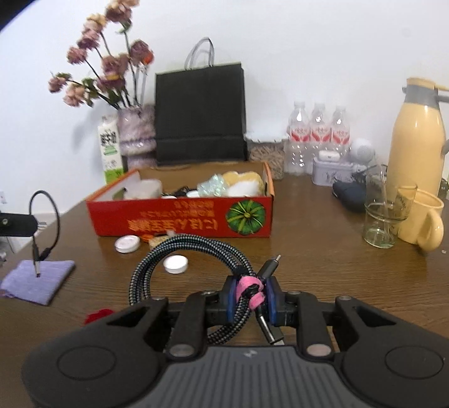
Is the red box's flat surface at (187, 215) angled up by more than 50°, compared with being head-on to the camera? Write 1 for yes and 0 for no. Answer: 0
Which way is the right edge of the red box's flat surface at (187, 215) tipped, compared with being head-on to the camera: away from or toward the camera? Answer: Toward.
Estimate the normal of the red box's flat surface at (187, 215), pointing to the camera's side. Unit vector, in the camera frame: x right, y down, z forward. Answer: [-0.11, 0.44, -0.89]
